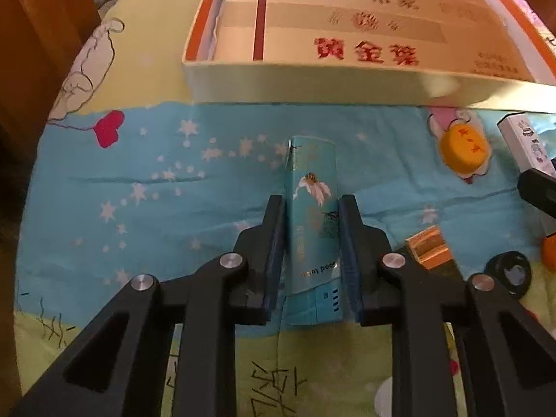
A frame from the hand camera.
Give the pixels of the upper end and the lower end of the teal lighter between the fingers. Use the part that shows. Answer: (310,136) and (313,325)
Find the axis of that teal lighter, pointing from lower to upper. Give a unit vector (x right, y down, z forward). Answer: x=0.03, y=-0.97, z=0.24
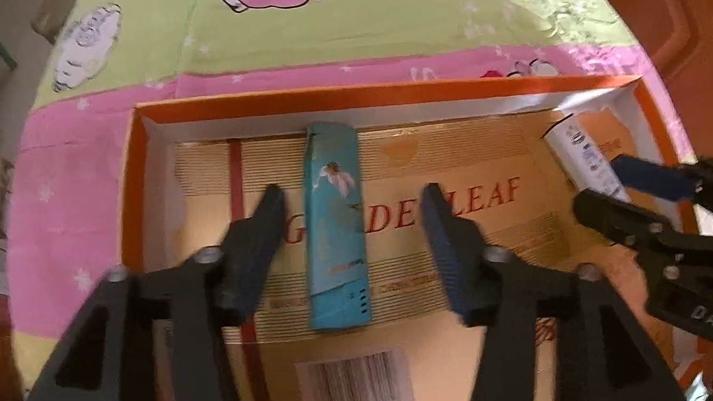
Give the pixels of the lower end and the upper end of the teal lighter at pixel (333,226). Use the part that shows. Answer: (338,328) and (331,122)
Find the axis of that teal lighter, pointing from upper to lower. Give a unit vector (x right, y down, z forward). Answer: x=0.06, y=0.94, z=-0.33
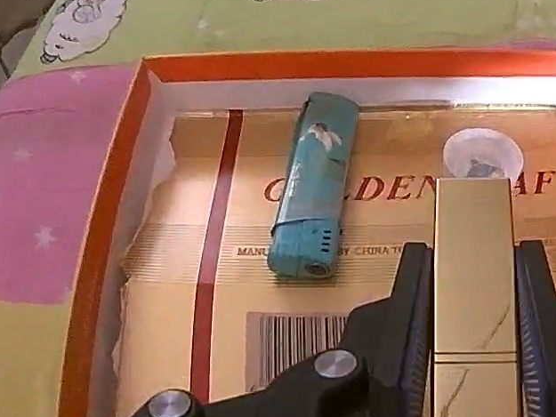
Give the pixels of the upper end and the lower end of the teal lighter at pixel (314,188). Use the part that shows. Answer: (332,93) and (299,283)
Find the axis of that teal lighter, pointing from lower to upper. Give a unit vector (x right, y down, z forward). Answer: x=0.18, y=-0.80, z=0.58
